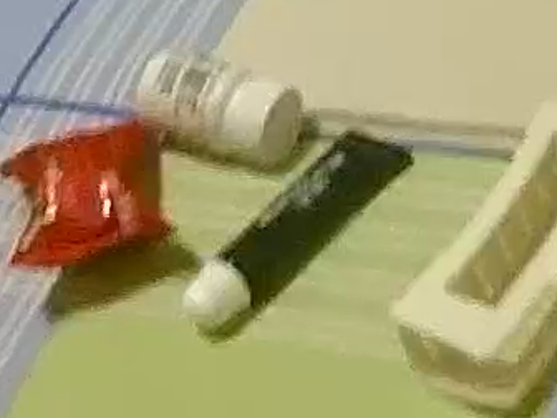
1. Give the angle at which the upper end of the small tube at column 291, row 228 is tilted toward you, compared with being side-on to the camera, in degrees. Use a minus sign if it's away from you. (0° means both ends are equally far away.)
-29
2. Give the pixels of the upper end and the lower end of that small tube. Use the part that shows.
column 388, row 131 and column 196, row 326
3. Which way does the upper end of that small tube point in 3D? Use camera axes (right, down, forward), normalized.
[0.62, -0.61, 0.48]
